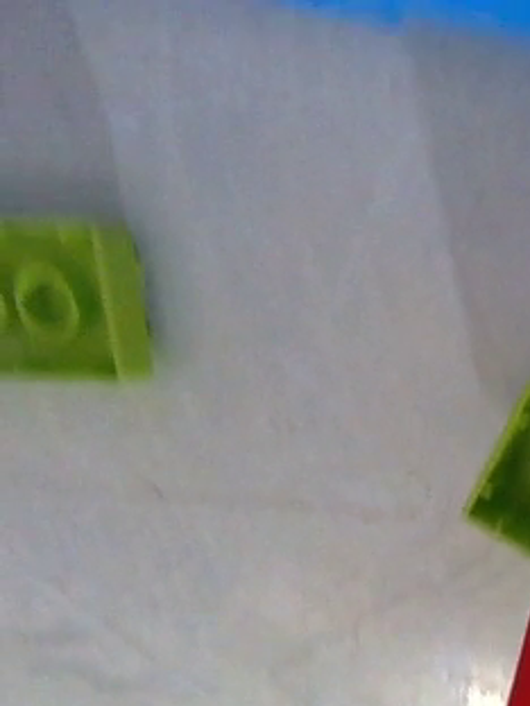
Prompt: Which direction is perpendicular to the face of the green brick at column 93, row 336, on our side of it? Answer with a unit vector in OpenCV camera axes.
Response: x=-0.50, y=0.10, z=-0.86

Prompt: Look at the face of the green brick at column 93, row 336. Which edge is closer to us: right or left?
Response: the right edge

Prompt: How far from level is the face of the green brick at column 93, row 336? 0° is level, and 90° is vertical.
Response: 3 degrees

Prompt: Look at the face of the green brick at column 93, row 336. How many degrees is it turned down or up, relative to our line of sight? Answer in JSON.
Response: {"direction": "down", "degrees": 7}

